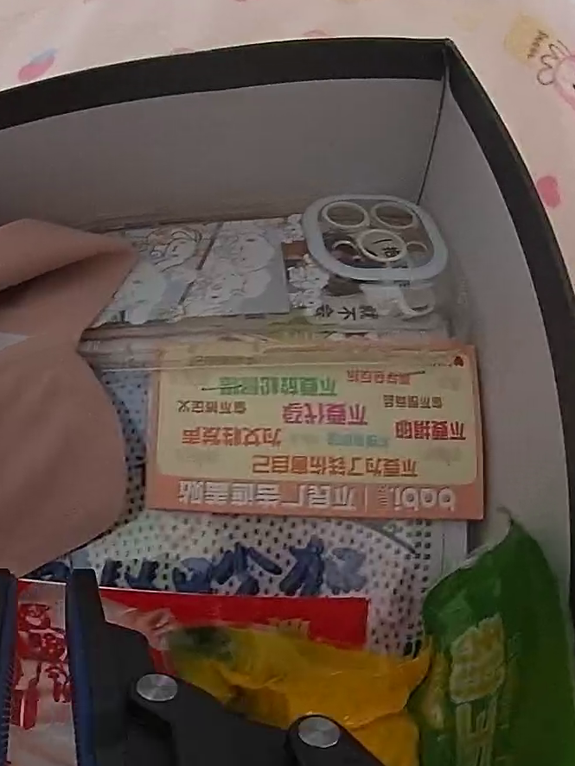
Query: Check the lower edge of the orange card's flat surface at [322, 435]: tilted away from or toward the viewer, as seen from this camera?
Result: Toward
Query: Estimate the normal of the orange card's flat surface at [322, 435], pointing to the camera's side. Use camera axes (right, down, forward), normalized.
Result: x=0.05, y=-0.30, z=-0.95
